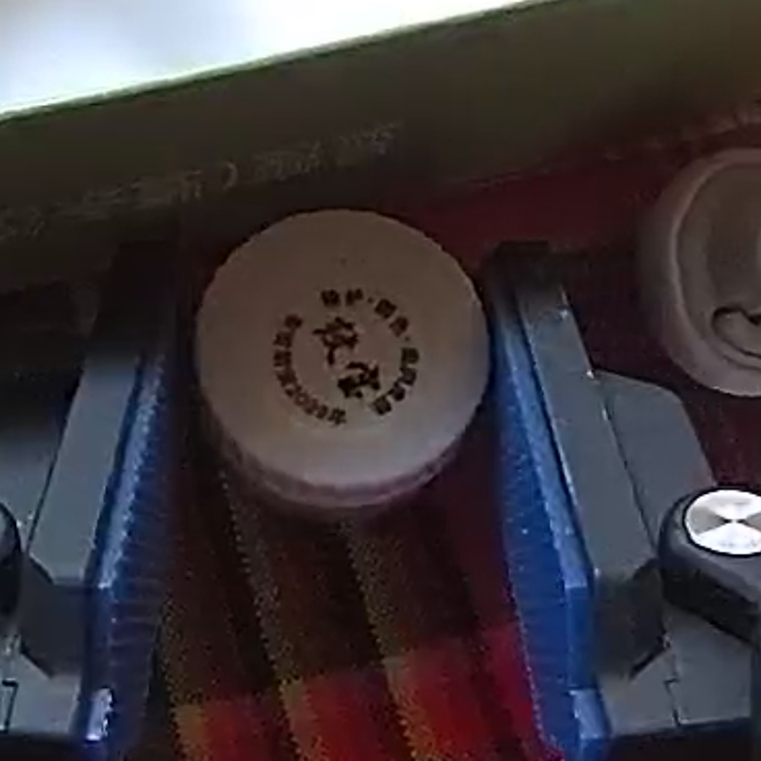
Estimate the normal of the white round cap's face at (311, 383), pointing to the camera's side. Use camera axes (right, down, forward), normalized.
[0.09, -0.18, -0.98]

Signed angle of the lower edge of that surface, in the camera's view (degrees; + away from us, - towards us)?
-10

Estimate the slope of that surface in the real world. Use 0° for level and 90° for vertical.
7°

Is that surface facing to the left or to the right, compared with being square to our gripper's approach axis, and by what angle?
3° to the right

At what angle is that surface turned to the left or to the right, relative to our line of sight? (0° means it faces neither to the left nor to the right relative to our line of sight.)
2° to the right

